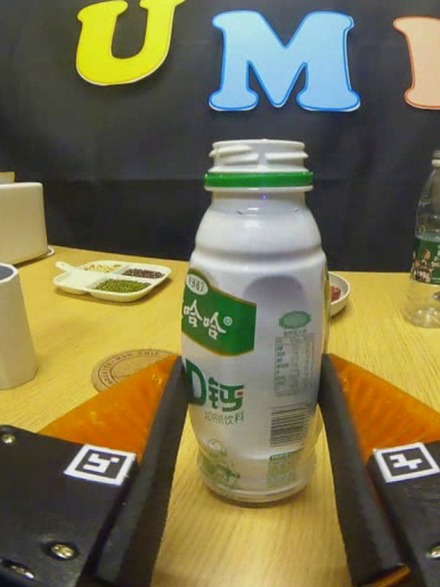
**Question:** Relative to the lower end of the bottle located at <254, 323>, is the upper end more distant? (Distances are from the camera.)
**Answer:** Nope.

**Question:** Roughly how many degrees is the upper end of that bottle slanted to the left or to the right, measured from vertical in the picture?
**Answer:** To the right by 3°.

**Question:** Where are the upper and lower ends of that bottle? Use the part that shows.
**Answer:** <264, 139> and <243, 502>

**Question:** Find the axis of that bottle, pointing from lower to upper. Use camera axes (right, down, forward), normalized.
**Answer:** (0.03, -0.97, -0.26)

